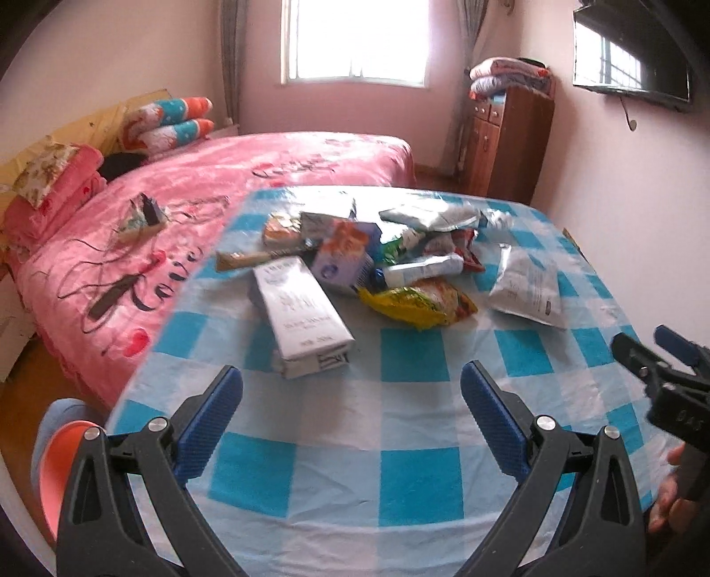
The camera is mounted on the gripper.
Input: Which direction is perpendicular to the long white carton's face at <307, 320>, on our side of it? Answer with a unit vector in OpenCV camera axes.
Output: x=0.12, y=-0.81, z=-0.58
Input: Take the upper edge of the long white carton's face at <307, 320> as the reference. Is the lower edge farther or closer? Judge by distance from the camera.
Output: closer
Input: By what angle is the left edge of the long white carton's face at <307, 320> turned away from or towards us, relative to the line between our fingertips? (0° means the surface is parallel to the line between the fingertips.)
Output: towards us by 6 deg
